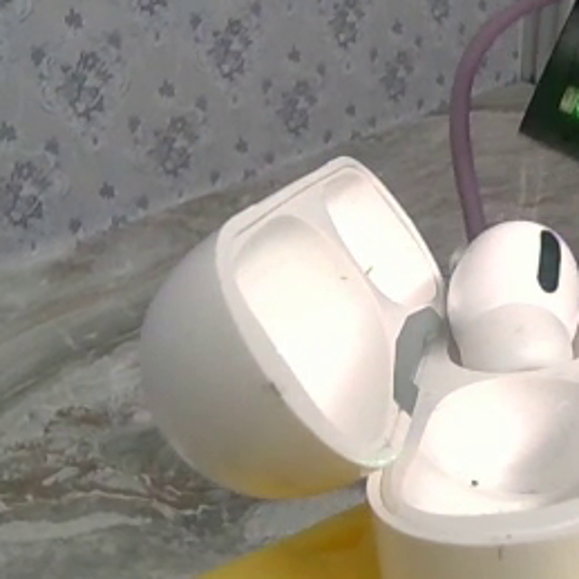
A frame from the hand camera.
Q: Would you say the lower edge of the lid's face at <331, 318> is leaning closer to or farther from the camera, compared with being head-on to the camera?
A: closer to the camera
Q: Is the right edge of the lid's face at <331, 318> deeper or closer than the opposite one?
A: deeper
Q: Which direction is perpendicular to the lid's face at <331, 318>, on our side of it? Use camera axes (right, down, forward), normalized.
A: x=0.79, y=-0.49, z=-0.38
